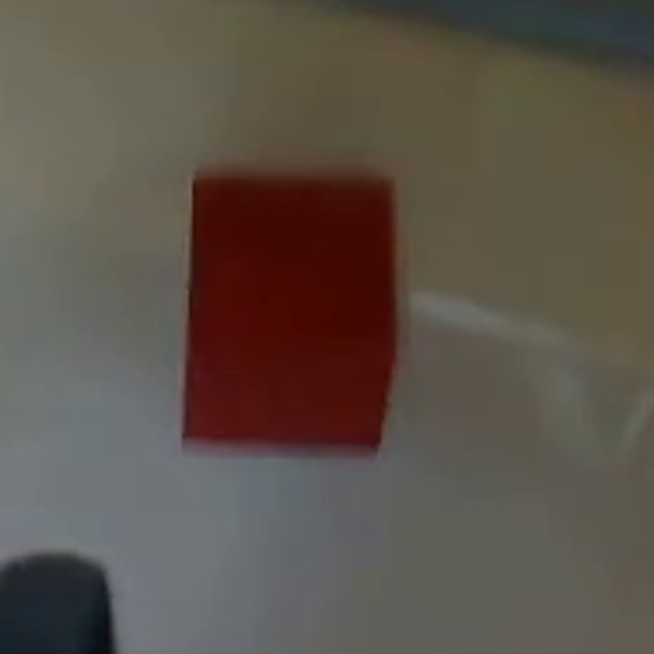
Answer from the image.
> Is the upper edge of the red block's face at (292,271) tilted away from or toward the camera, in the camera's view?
Away from the camera.
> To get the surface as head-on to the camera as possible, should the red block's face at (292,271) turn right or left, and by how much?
Turn it left by 1 degree.
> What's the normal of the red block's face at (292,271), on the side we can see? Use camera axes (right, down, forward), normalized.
[0.02, -0.49, -0.87]
